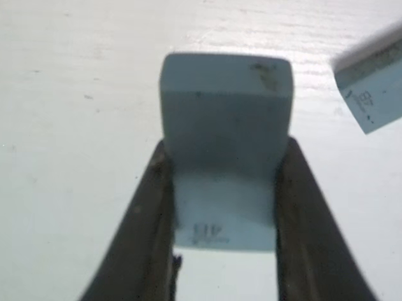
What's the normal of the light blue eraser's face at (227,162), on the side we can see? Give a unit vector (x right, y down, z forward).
[-0.04, 0.78, -0.63]
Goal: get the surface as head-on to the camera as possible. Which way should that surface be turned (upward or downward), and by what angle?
turn it 52° upward
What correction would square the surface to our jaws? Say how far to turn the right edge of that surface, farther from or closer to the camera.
0°
